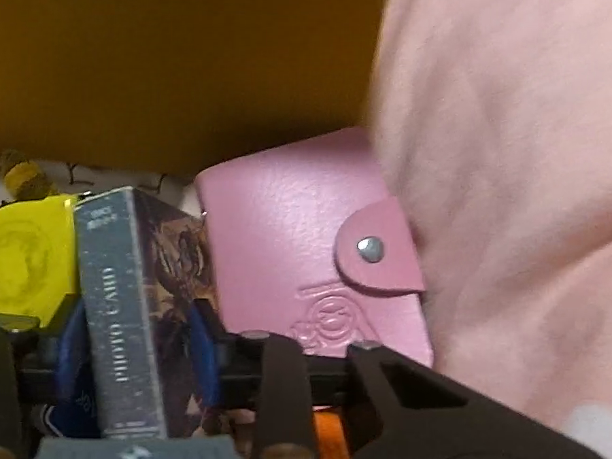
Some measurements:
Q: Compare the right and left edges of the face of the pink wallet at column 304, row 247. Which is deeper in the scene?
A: Right
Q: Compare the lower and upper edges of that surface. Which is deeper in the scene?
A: Upper
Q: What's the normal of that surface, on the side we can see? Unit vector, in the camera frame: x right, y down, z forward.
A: x=0.31, y=-0.32, z=-0.90
